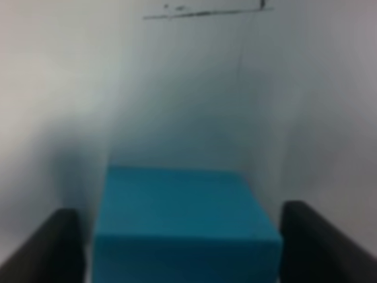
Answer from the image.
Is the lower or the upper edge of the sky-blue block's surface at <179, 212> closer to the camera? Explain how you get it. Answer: Normal (right, down, forward): [0.07, -0.95, -0.31]
Result: Lower.
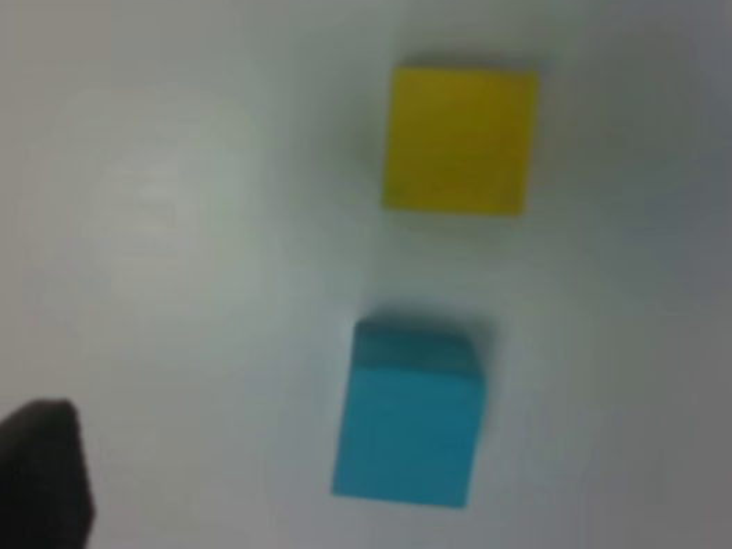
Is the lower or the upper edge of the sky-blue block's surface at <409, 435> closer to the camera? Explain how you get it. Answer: Normal (right, down, forward): [-0.02, 0.22, -0.98]
Result: Upper.
